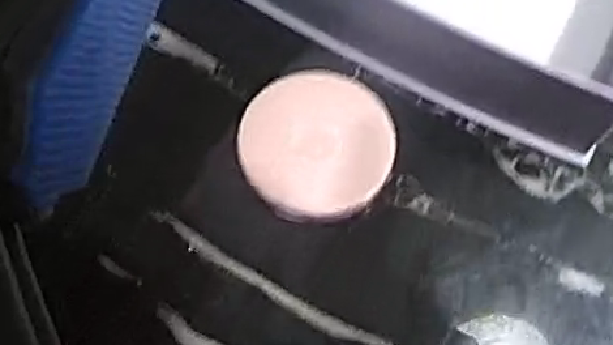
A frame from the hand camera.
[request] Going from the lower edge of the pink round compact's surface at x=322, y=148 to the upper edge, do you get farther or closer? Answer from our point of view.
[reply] farther
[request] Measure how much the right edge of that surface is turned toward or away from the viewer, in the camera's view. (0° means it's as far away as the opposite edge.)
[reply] 0 degrees
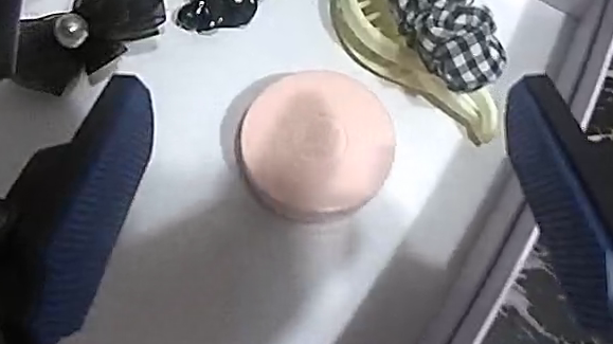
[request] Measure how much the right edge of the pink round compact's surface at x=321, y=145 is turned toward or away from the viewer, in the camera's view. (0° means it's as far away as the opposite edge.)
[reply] 2 degrees away from the viewer
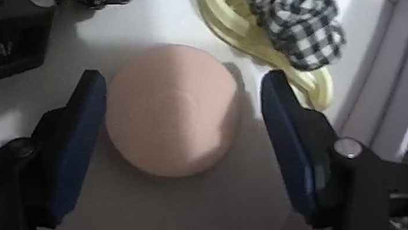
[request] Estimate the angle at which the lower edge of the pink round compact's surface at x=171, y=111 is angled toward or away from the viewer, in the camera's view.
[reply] 10 degrees toward the viewer
